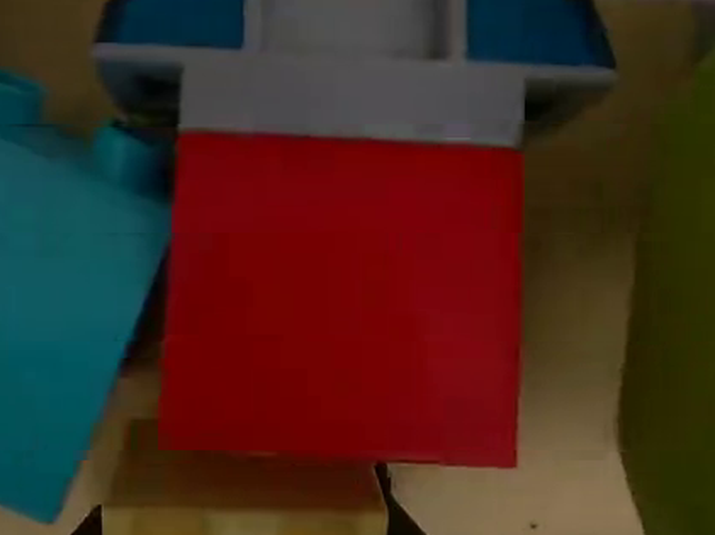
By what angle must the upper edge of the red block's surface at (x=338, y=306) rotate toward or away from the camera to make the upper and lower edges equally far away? Turn it toward the camera by 3°.
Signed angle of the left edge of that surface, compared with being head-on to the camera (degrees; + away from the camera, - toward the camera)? -5
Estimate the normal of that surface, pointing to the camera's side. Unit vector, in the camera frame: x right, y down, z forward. x=0.11, y=-0.11, z=-0.99
